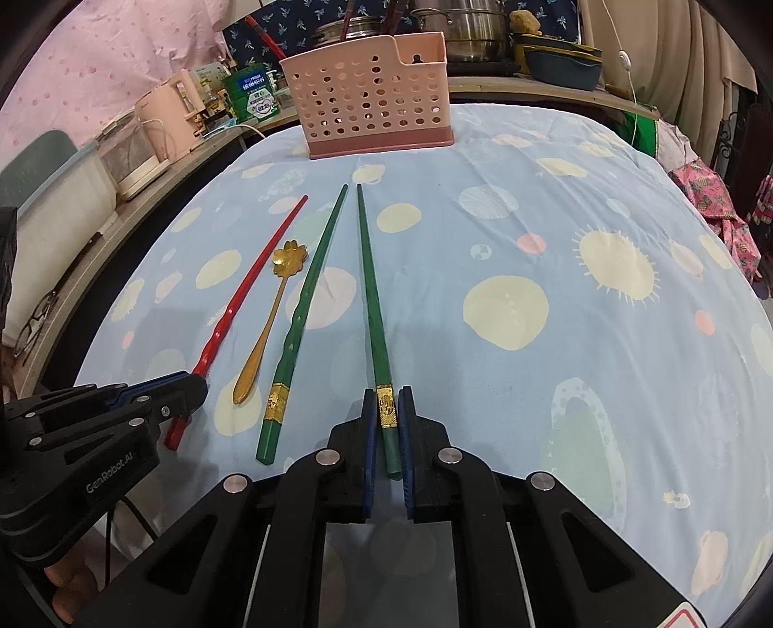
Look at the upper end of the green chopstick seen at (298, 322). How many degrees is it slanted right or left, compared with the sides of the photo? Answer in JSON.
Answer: {"direction": "right", "degrees": 16}
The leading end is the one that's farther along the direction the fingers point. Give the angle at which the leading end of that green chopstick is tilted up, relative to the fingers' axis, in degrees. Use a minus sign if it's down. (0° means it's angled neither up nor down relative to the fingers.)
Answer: 38
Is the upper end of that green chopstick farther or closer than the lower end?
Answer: Farther.
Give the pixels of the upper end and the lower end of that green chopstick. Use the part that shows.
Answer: (346, 185) and (264, 464)
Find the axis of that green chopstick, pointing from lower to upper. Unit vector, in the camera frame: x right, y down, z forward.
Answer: [0.07, -0.77, 0.63]
